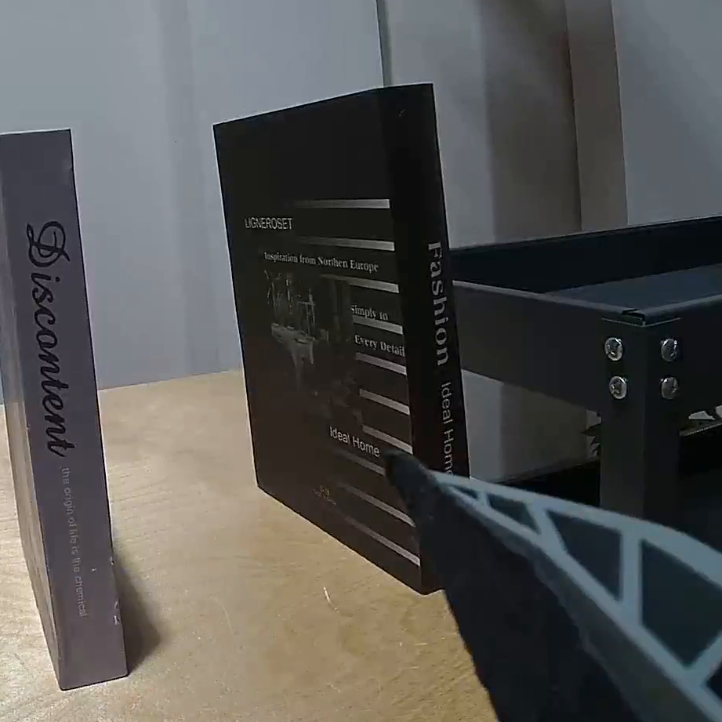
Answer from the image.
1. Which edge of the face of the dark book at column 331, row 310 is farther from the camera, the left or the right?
The left edge.
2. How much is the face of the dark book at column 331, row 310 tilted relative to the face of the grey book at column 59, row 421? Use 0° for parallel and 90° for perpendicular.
81 deg.
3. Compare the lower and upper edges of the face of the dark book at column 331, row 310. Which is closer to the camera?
The upper edge.
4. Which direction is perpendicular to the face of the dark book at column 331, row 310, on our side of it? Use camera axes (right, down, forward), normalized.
[-0.80, 0.22, -0.56]
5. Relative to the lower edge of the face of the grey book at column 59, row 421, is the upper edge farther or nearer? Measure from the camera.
Nearer.
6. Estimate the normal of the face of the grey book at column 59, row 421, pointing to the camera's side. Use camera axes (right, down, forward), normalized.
[0.47, 0.20, -0.86]
